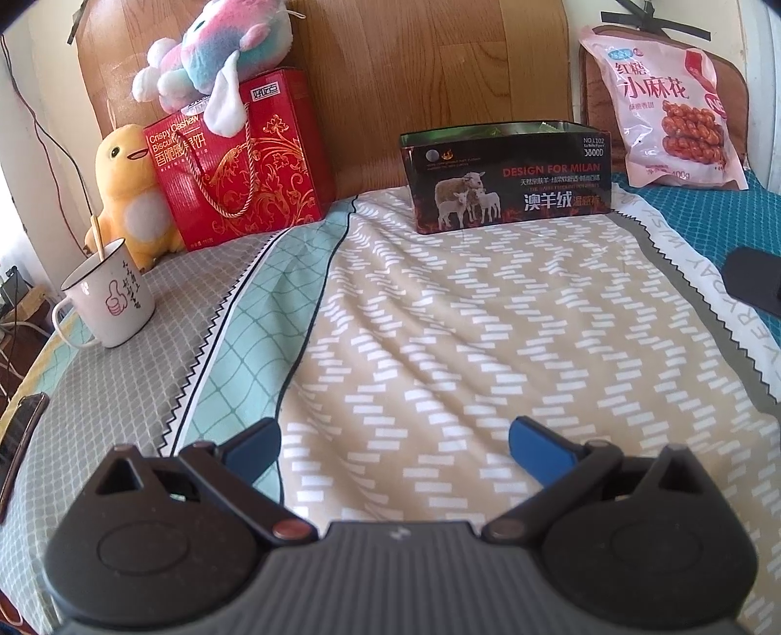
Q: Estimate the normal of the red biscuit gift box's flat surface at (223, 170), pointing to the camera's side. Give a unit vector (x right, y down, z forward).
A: (-0.02, 0.60, -0.80)
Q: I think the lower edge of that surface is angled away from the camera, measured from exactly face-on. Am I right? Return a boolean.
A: true
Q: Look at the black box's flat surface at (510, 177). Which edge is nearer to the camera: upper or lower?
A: the upper edge
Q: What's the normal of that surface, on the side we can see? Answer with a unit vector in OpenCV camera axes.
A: (0.00, 0.56, -0.83)
